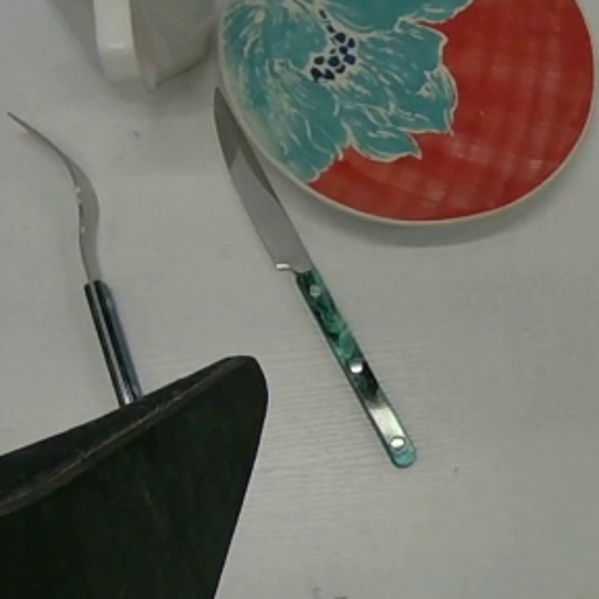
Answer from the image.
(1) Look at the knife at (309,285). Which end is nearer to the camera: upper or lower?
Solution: lower
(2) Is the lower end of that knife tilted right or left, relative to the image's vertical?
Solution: right
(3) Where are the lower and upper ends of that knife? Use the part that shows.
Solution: (410,465) and (203,94)
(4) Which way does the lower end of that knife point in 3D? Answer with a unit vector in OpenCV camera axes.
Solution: [0.45, 0.84, -0.30]
